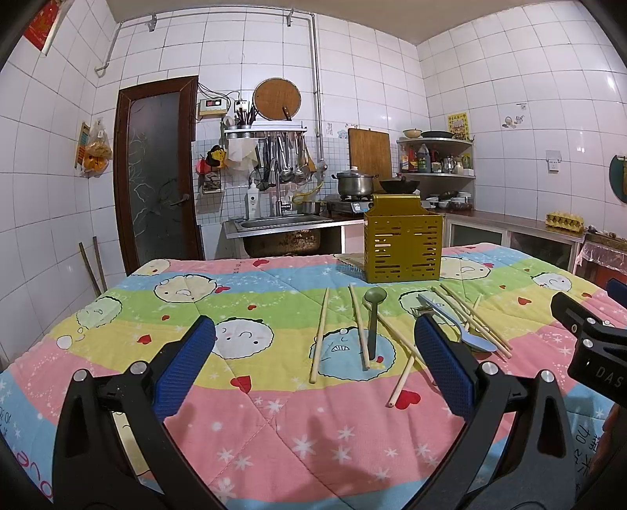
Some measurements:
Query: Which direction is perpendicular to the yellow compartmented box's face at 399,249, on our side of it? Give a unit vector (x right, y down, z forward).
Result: (-0.11, 0.27, -0.96)
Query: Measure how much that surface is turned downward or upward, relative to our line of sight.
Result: 15° downward
